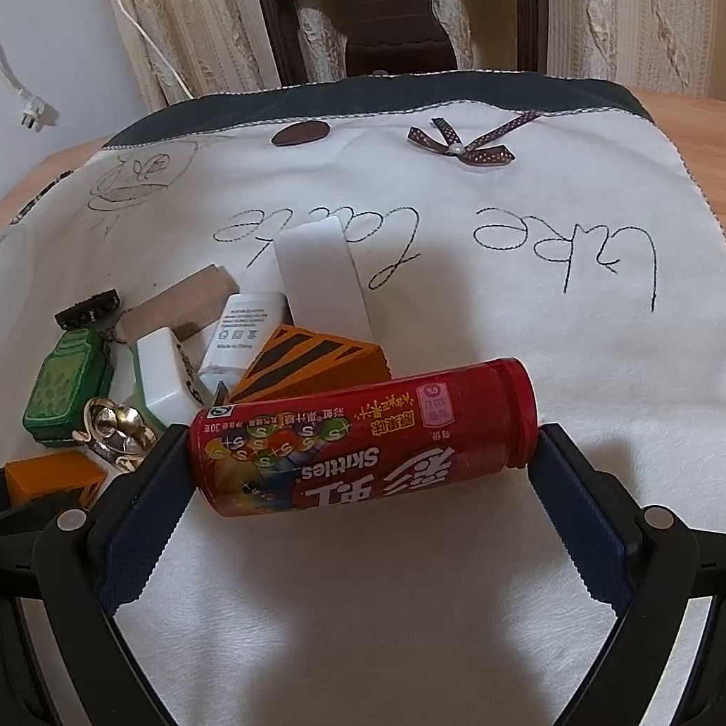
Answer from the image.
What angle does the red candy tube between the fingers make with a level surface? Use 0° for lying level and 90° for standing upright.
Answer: 6°.
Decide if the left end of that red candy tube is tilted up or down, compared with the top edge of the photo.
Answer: Down.
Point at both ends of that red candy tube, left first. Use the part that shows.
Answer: [191, 467] and [536, 407]
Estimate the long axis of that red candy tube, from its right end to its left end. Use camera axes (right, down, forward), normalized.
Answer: x=-0.98, y=0.17, z=-0.01
